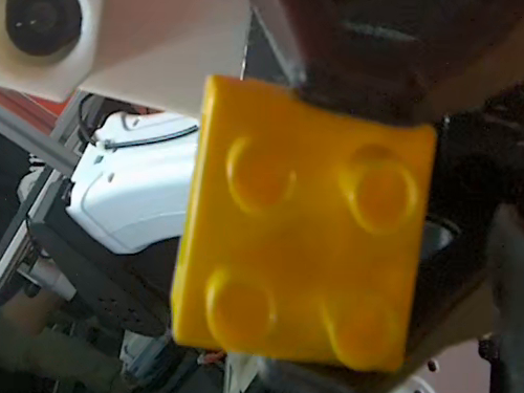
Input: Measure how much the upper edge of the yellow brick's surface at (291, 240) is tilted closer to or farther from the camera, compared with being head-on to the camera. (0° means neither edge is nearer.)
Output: closer by 17°
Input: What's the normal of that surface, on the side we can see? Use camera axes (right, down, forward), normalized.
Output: [0.04, 0.25, -0.97]
